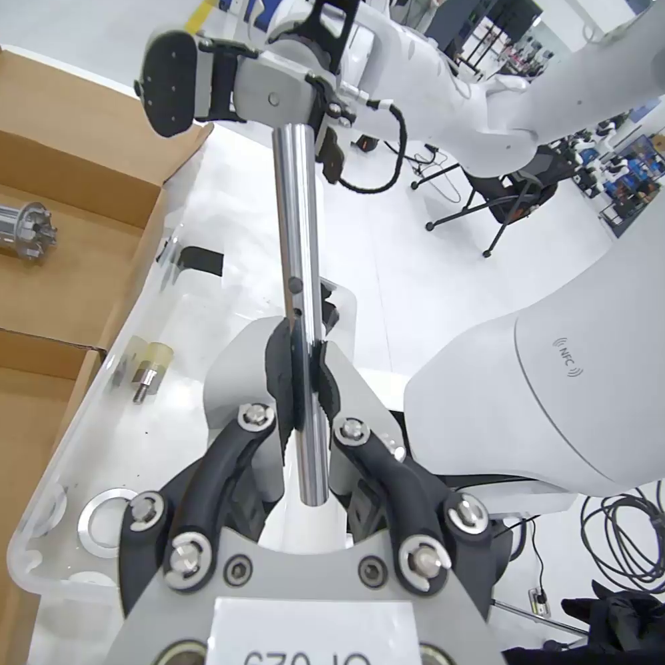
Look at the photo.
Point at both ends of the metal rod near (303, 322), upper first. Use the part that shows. (292, 124) and (314, 506)
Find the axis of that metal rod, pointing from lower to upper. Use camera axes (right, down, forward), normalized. [-0.04, -0.99, -0.16]
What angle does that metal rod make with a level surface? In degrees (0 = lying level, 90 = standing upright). 36 deg
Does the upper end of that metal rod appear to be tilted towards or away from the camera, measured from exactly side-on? towards
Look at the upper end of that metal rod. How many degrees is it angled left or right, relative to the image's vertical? 3 deg left
